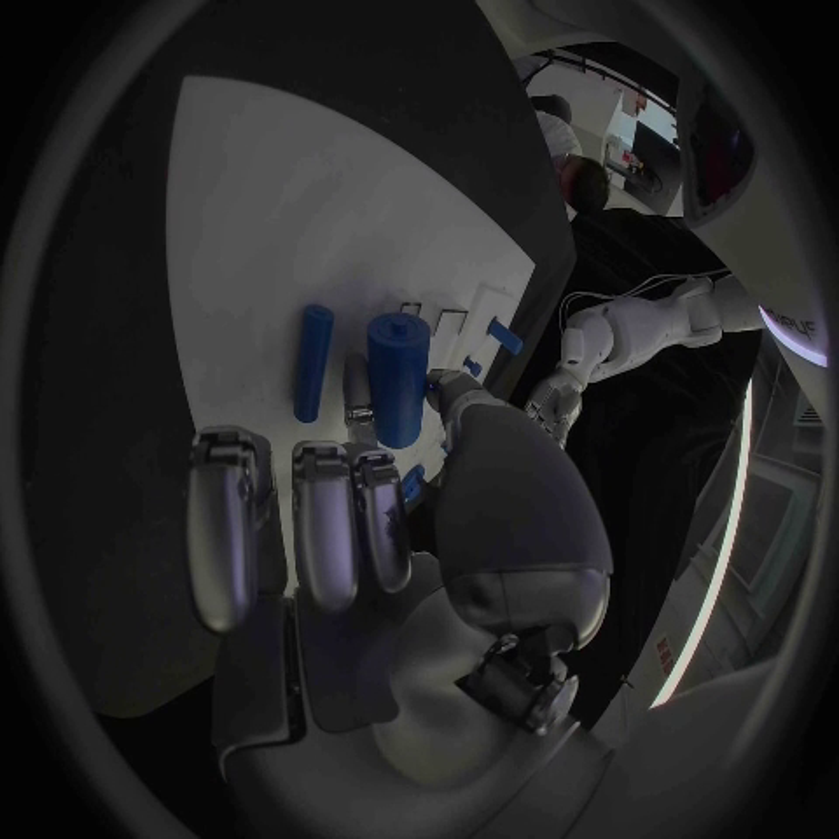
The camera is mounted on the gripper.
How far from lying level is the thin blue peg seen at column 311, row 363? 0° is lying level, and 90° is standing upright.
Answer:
1 deg
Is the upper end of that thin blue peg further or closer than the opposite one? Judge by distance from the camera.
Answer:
Closer
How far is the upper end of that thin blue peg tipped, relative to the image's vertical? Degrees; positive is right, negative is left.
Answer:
9
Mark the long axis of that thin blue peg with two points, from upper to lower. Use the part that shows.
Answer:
column 321, row 305 and column 303, row 422
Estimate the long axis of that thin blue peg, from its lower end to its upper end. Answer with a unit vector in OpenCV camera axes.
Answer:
[0.39, -0.77, -0.51]
